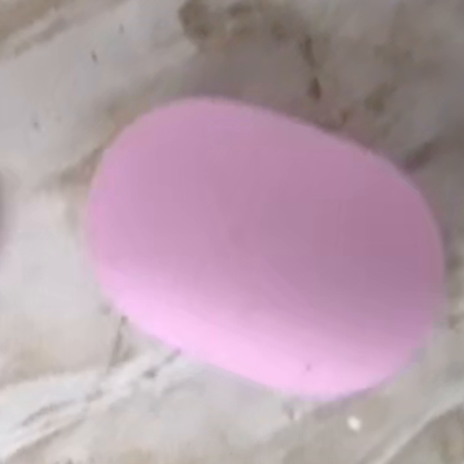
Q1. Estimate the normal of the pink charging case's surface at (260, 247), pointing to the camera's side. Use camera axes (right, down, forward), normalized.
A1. [-0.11, 0.00, -0.99]

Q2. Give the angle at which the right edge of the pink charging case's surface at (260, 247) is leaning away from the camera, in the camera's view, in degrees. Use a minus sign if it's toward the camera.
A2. -5

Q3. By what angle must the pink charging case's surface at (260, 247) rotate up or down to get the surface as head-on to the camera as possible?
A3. Turn it up by 1°

